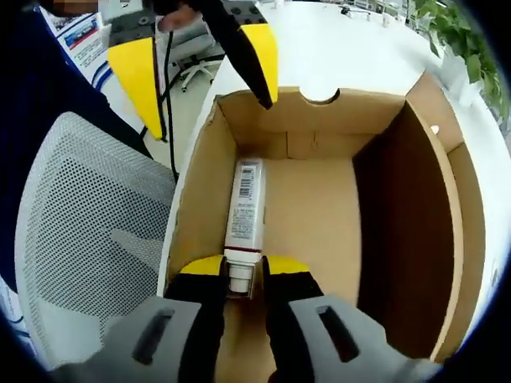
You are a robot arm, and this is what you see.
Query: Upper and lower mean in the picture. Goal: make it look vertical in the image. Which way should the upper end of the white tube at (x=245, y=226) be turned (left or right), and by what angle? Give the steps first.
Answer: Ends: upper (x=252, y=158); lower (x=238, y=294)
Result: Turn it left by 6°
